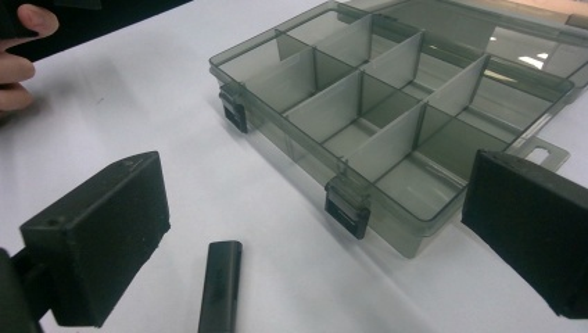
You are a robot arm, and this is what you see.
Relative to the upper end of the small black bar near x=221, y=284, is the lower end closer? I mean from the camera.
yes
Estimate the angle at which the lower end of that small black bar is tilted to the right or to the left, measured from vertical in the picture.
5° to the left
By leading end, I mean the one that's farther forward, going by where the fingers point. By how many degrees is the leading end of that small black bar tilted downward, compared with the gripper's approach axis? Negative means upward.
-35
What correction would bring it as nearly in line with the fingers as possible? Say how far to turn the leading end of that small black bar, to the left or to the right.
turn it 3° to the right
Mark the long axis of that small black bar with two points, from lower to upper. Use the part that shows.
x=217, y=332 and x=225, y=240
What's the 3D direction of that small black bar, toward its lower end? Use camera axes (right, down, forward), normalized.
[0.04, 0.79, -0.61]
